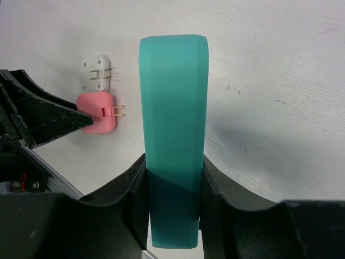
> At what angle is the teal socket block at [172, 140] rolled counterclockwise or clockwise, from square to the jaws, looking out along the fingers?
0 deg
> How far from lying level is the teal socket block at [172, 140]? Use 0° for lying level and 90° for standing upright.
19 deg
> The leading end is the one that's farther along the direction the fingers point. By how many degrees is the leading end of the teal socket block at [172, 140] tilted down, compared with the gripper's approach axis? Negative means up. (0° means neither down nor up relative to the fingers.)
-63
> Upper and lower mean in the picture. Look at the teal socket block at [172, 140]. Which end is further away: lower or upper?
lower
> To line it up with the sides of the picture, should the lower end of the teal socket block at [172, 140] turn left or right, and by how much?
turn it left by 1 deg
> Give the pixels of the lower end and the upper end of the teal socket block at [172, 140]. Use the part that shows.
[173, 248] and [171, 34]
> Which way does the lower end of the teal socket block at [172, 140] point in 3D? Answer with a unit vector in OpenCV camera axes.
x=0.01, y=0.93, z=0.38
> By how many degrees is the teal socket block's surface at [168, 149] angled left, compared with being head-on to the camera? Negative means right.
3
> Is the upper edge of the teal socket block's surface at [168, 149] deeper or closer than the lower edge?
closer
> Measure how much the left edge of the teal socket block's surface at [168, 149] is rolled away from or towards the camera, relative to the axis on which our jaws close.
away by 1 deg
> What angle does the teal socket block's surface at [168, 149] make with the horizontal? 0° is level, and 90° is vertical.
34 deg
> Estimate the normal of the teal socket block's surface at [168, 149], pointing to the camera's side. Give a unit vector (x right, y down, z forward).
x=-0.03, y=0.38, z=-0.93
